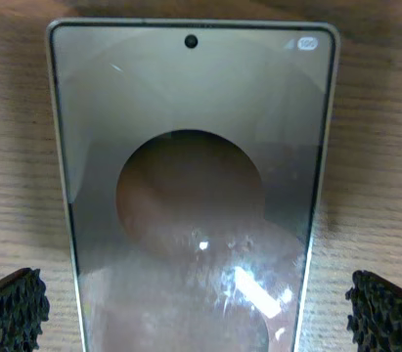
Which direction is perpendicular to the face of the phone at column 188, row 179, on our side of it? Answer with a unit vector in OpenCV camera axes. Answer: [-0.01, 0.31, -0.95]
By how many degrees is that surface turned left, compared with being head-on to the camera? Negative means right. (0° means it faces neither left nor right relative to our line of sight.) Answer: 3
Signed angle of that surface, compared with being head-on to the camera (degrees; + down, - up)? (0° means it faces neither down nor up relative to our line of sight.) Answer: 19
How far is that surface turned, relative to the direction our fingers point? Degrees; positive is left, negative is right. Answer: 0
